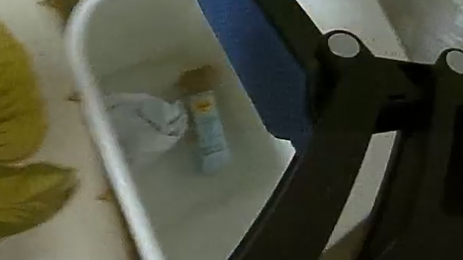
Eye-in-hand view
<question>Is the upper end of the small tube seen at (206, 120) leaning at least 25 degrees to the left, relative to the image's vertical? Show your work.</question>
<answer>Ends: upper (193, 69); lower (217, 171)
Result: no</answer>
